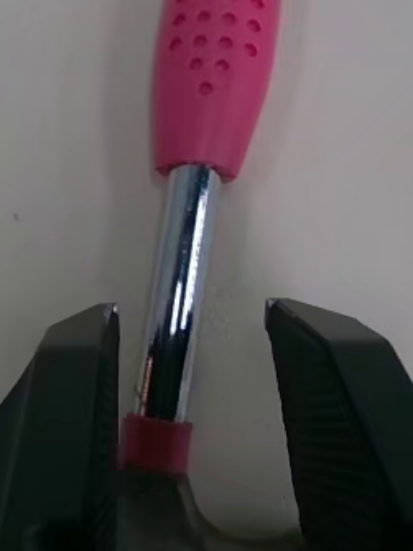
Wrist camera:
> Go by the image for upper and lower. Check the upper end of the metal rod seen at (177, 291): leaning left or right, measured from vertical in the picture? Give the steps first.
Ends: upper (196, 165); lower (156, 418)
Result: Right.
